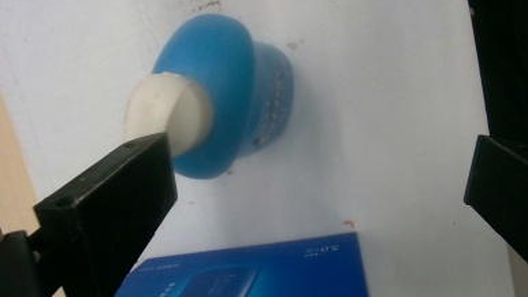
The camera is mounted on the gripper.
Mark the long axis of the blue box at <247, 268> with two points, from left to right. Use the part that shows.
<119, 278> and <361, 258>

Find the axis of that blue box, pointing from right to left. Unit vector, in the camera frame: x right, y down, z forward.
[-0.94, 0.16, 0.30]

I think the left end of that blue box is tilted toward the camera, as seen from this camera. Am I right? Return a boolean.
false

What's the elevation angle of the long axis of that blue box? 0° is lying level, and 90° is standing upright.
3°

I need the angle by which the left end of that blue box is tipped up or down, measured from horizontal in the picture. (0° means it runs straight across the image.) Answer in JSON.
{"direction": "down", "degrees": 5}

